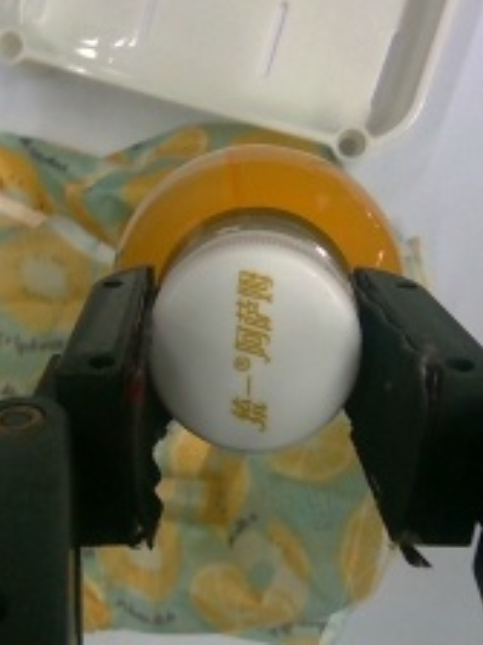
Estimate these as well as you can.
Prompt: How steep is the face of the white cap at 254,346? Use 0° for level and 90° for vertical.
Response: 4°

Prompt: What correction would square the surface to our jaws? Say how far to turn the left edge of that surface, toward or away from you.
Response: turn it toward me by 5°

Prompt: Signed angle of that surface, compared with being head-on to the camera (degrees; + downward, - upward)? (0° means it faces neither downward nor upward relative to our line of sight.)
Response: 17

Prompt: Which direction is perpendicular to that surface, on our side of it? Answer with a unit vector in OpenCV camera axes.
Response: (-0.01, 0.25, -0.97)

